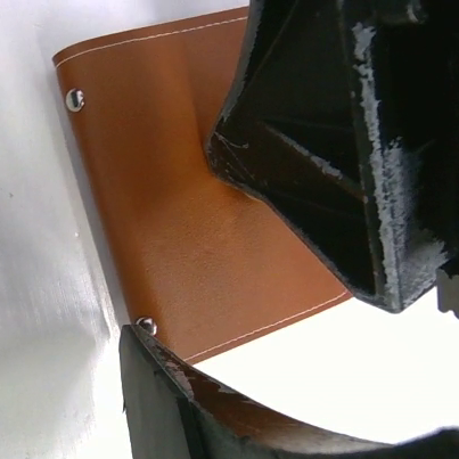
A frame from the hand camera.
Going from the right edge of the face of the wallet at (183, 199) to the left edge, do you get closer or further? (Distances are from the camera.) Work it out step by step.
Normal (right, down, forward): x=0.49, y=-0.04, z=-0.87
Result: Closer.
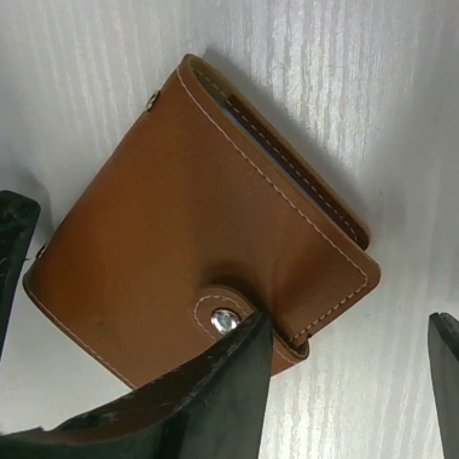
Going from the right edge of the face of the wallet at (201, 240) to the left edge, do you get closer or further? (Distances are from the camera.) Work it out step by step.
Normal (right, down, forward): x=-0.43, y=0.37, z=-0.82
Result: Further.
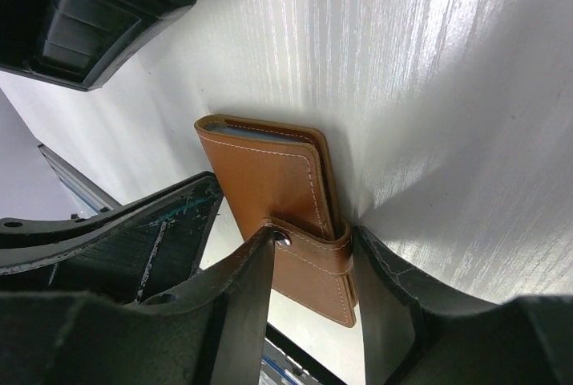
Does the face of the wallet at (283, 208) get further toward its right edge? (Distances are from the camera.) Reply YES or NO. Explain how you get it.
Normal (right, down, forward): x=-0.61, y=0.55, z=-0.57
Result: NO
